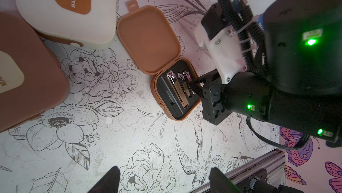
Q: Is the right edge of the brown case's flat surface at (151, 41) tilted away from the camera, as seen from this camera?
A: Yep
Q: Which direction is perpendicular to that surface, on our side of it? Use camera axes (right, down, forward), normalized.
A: x=0.50, y=-0.05, z=-0.86
